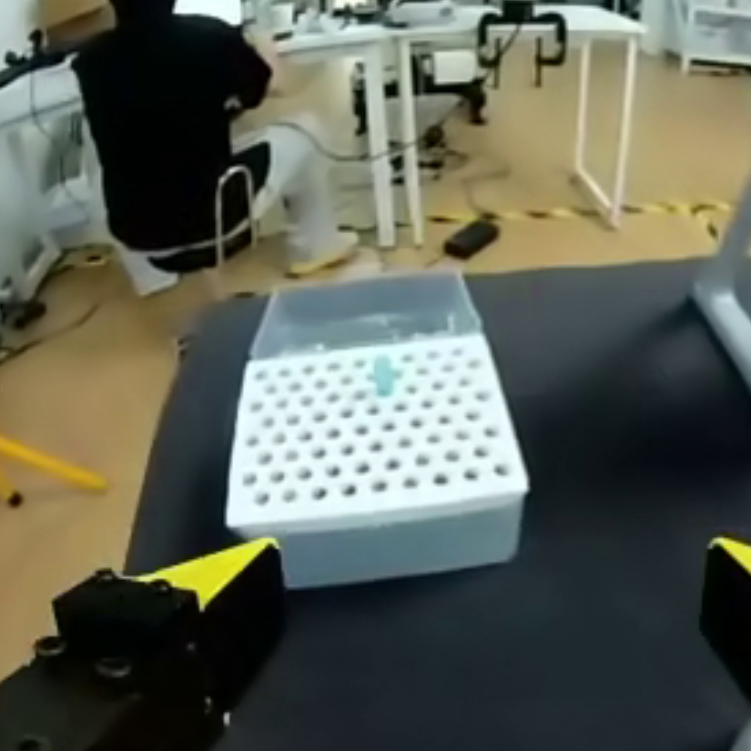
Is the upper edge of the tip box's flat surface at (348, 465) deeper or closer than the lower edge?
Deeper.
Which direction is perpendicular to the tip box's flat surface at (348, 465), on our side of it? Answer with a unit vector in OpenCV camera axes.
[-0.10, -0.72, -0.68]
